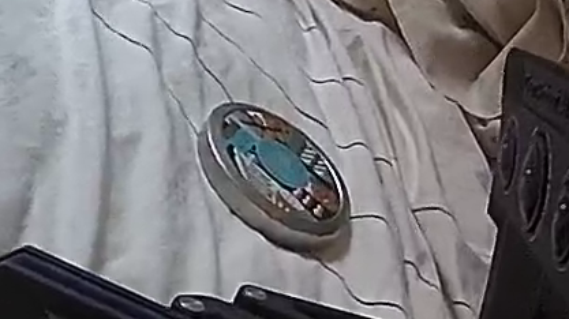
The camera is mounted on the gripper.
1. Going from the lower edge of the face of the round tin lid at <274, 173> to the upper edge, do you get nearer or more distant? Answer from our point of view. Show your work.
Normal (right, down, forward): (0.54, -0.72, -0.44)
Result: more distant
